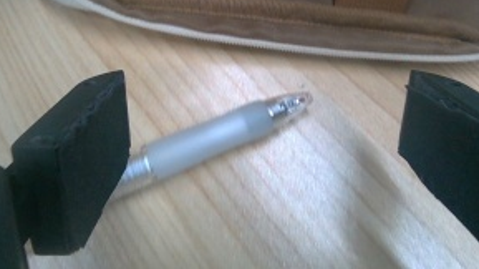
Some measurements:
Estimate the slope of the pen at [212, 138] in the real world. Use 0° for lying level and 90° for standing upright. 1 degree
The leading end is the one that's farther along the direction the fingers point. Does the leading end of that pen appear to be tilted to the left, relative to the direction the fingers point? no
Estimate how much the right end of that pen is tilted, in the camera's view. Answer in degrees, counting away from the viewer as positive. 3
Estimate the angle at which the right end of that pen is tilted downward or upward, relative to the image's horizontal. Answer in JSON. {"direction": "up", "degrees": 23}
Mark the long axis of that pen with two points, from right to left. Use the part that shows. [311, 97] and [106, 183]
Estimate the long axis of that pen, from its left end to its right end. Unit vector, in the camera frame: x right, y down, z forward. (0.92, -0.38, 0.13)
